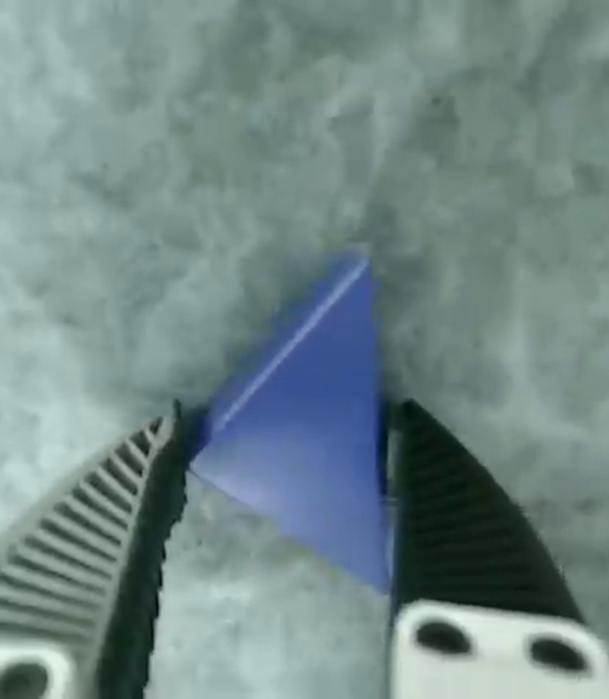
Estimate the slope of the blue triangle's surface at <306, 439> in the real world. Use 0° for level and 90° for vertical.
3 degrees
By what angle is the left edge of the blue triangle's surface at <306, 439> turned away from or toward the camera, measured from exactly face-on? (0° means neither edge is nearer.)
toward the camera by 4 degrees
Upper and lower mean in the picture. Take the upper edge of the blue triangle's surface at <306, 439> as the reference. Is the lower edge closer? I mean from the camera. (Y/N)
N
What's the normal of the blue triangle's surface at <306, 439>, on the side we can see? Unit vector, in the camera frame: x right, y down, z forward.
(0.06, 0.37, -0.93)
